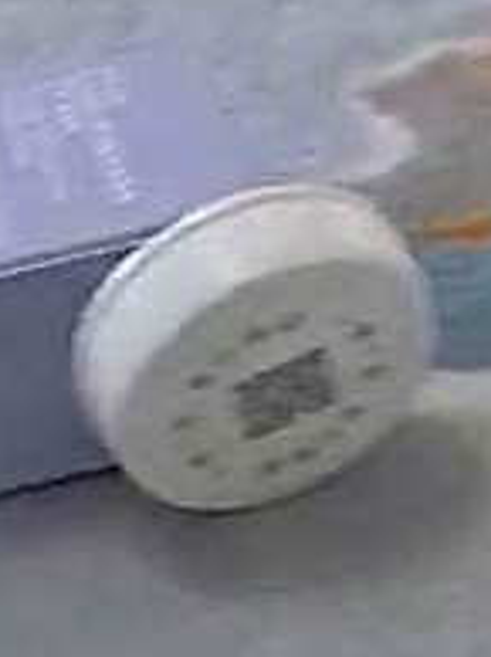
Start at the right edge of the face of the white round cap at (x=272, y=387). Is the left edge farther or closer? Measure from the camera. closer
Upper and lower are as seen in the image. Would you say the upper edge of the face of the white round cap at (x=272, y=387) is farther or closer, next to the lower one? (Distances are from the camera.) closer
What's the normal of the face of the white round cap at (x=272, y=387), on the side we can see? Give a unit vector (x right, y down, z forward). (0.40, 0.62, -0.67)
